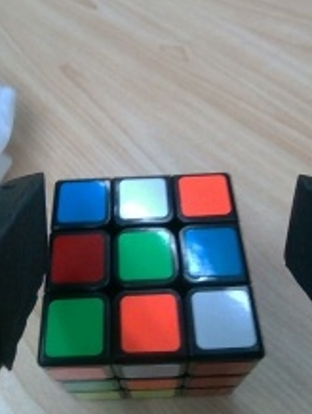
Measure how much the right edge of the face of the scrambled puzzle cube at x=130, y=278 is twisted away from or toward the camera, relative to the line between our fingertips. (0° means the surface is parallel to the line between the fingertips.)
6 deg toward the camera

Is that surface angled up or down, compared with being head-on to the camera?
up

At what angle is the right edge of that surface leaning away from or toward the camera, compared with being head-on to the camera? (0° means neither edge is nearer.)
5 deg toward the camera

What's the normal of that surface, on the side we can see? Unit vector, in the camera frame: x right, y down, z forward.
x=-0.03, y=-0.56, z=-0.83

